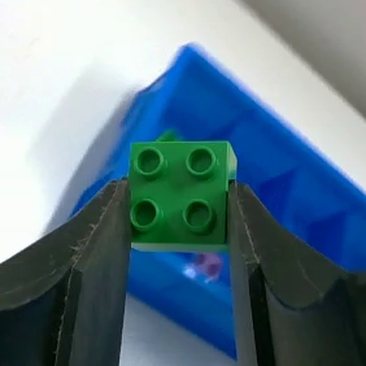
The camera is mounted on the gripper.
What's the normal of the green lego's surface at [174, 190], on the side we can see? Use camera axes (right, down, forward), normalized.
x=-0.14, y=-0.30, z=-0.94
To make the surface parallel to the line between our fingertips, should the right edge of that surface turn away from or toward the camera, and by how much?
turn it 6° away from the camera
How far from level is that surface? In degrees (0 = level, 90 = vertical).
45°
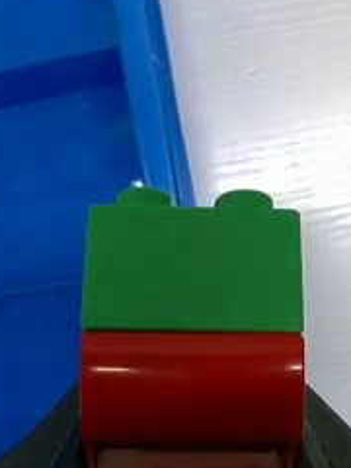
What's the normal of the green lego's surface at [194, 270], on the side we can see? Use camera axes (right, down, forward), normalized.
x=0.01, y=-0.34, z=-0.94
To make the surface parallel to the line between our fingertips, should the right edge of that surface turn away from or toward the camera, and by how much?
turn it 2° toward the camera
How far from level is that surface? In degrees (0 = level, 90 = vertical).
22°
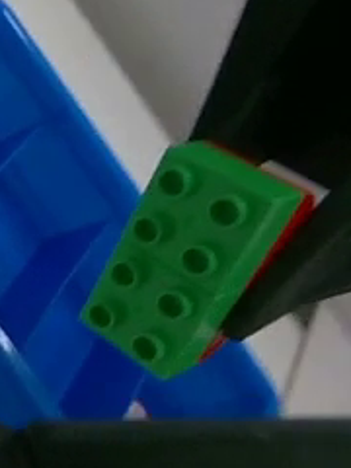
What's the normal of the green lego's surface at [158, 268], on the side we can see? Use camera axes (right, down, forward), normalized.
x=-0.25, y=0.18, z=-0.95
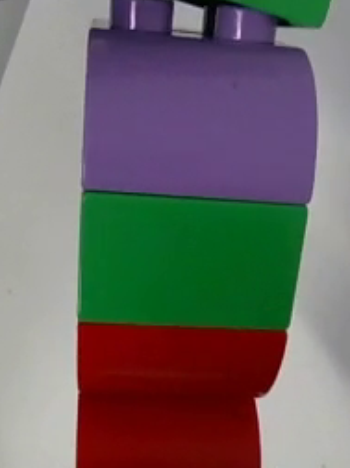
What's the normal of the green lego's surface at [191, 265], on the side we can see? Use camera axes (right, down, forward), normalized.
x=0.07, y=0.33, z=-0.94
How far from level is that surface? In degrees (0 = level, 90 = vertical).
61°
